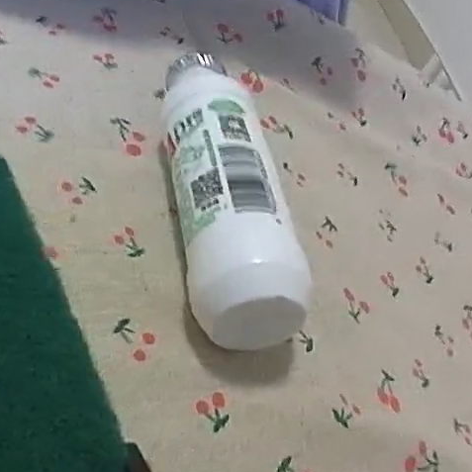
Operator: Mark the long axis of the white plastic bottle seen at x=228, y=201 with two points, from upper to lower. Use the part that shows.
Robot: x=189, y=53 and x=255, y=352
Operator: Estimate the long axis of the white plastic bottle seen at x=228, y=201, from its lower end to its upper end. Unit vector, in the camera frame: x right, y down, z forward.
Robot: x=-0.16, y=-0.81, z=0.57
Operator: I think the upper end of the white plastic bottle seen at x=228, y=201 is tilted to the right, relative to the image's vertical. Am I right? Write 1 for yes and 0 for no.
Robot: 0
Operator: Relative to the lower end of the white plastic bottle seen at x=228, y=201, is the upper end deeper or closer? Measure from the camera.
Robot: Deeper
